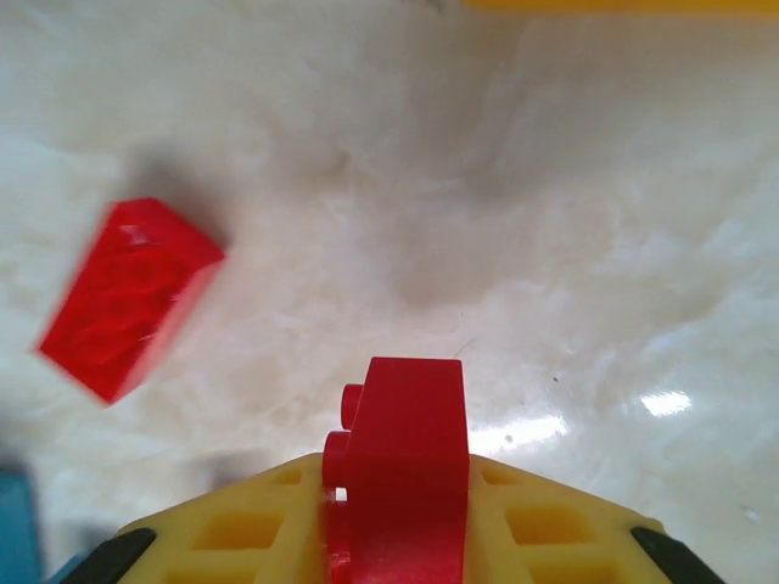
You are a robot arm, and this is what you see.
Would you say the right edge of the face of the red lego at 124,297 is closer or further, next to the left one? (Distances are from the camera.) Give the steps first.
Normal (right, down, forward): x=-0.19, y=0.30, z=-0.94
Result: closer
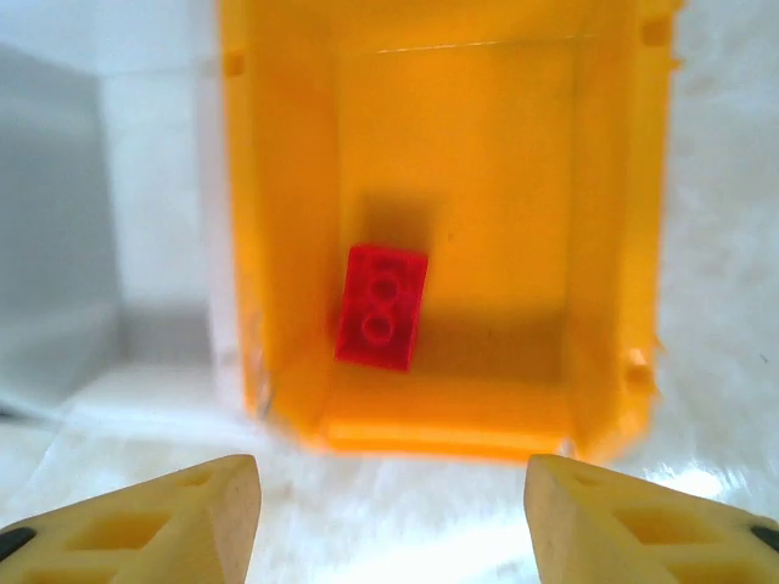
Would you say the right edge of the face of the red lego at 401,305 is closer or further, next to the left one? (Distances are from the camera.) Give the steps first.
Normal (right, down, forward): x=-0.24, y=0.18, z=-0.95
Result: closer
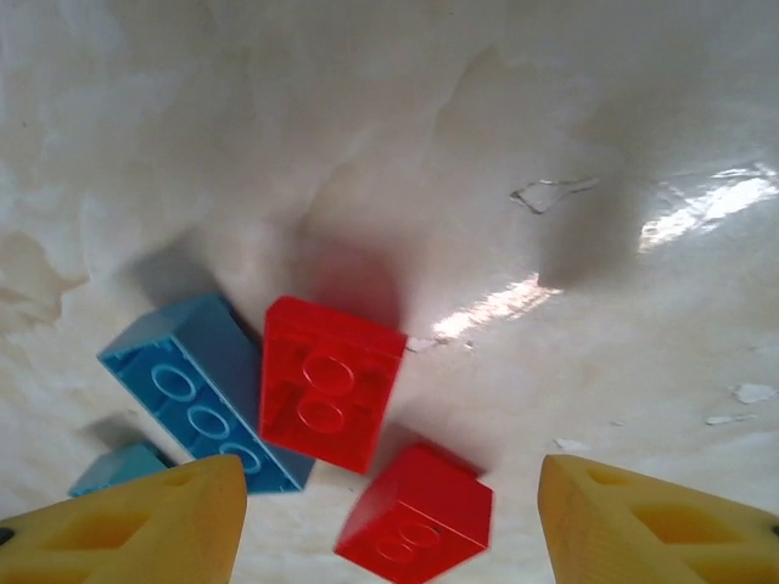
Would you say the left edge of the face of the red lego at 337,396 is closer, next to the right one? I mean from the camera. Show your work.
Normal (right, down, forward): x=-0.29, y=0.53, z=-0.80
Result: no
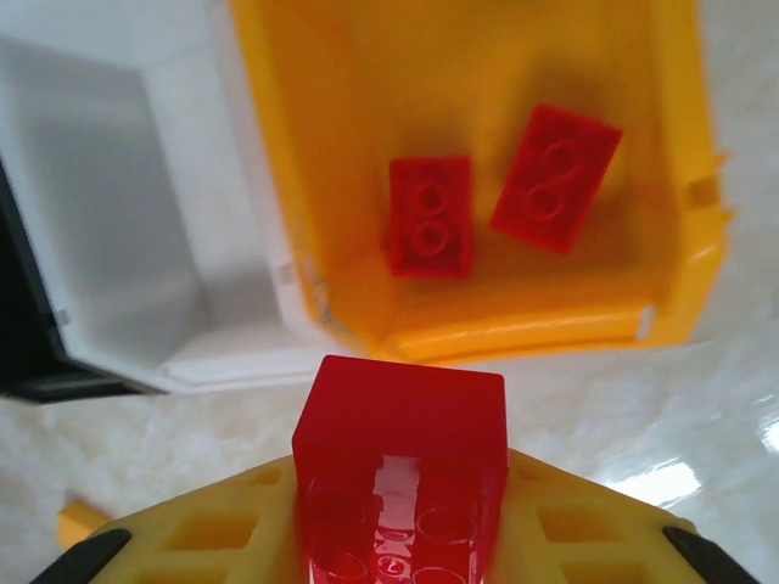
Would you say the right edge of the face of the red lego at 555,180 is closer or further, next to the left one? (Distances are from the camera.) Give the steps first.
Normal (right, down, forward): x=-0.48, y=0.15, z=-0.87
Result: closer
